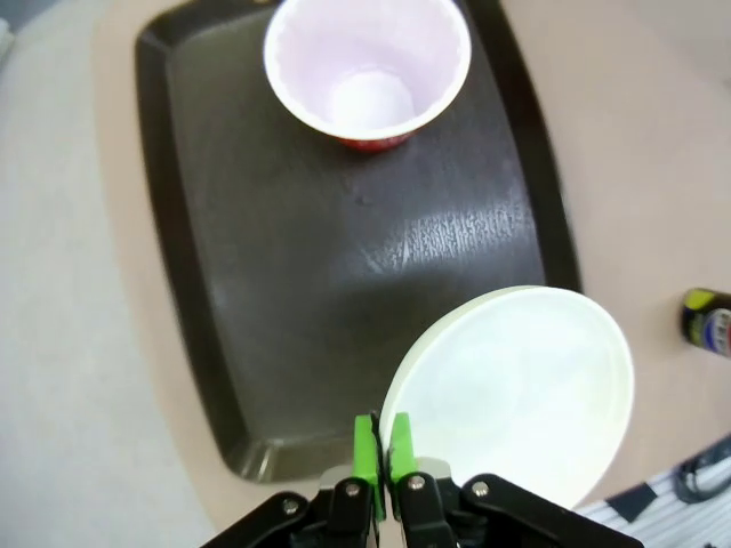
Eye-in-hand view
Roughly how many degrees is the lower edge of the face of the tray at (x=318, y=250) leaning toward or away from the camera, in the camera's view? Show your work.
Normal (right, down, forward): x=-0.05, y=0.07, z=-1.00
Result: 1 deg away
